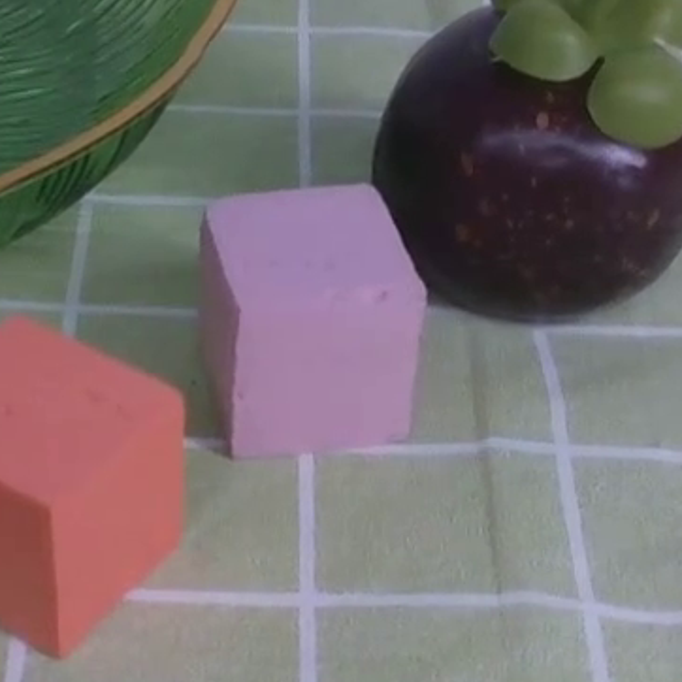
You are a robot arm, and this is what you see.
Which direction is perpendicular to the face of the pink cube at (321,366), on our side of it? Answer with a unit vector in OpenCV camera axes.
x=0.17, y=0.62, z=-0.77
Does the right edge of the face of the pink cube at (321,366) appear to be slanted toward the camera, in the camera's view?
Nope
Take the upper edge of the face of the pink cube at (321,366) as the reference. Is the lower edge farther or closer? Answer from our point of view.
Farther
